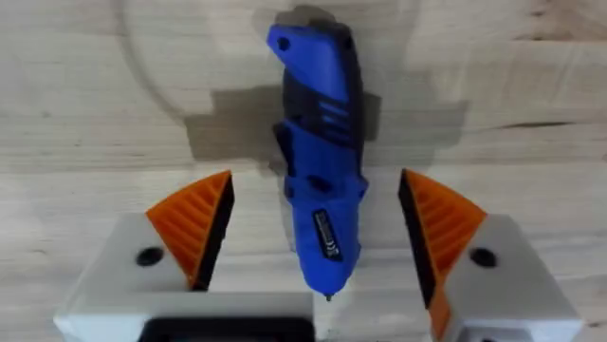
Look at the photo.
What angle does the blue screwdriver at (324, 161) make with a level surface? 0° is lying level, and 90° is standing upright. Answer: 4°
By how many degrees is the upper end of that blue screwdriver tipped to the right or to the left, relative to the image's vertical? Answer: to the left by 3°
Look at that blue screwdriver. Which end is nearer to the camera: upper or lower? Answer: the upper end
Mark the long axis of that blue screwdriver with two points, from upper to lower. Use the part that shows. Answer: (318, 20) and (331, 300)
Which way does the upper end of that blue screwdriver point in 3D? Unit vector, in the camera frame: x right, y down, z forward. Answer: [-0.07, -0.85, -0.52]
